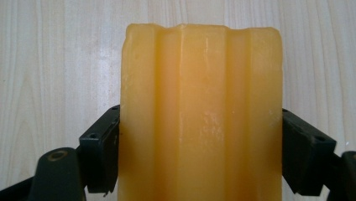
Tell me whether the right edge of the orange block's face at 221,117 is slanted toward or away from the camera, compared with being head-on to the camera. Away from the camera.
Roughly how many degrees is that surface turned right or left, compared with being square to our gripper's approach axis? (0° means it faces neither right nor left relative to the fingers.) 5° right.
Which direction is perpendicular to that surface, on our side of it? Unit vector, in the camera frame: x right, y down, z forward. (0.09, -0.03, -1.00)
